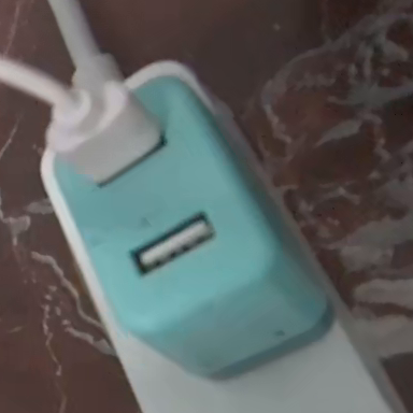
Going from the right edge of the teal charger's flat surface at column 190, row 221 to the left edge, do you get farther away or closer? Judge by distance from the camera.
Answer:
farther away
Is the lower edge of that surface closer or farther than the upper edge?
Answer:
closer
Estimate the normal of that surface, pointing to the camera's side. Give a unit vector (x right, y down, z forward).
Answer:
[-0.26, -0.29, -0.92]
